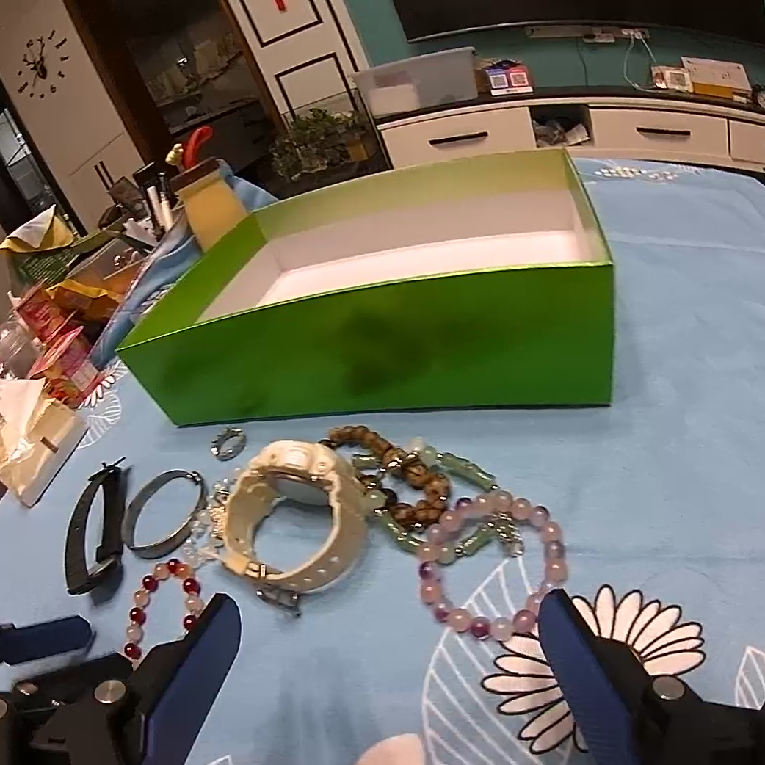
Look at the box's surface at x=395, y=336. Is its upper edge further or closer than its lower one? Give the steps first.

Normal (right, down, forward): (-0.24, 0.68, -0.69)
Result: closer

